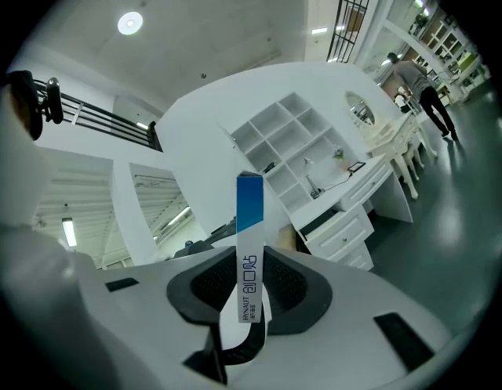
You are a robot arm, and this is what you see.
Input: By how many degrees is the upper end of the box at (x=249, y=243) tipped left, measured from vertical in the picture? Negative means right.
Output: 0
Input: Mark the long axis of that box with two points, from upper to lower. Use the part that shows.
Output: (x=250, y=174) and (x=249, y=322)
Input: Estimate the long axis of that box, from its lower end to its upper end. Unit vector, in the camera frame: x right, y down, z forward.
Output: (0.00, -1.00, 0.00)
